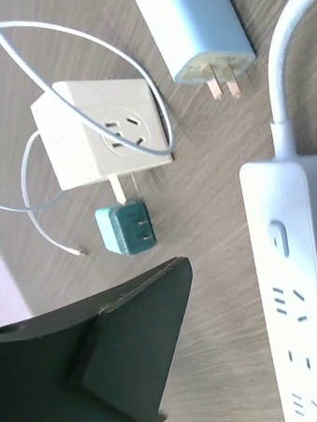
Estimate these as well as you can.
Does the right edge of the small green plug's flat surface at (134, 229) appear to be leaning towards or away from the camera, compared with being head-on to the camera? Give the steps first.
Normal (right, down, forward): [0.38, 0.02, -0.93]
Result: away
